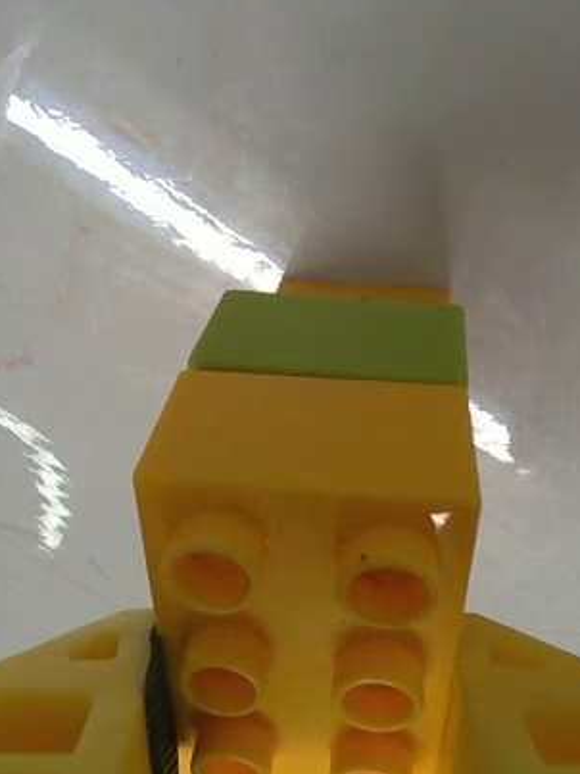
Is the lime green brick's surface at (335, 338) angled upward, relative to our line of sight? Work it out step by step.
Normal (right, down, forward): x=-0.01, y=-0.84, z=-0.54
Result: Yes.

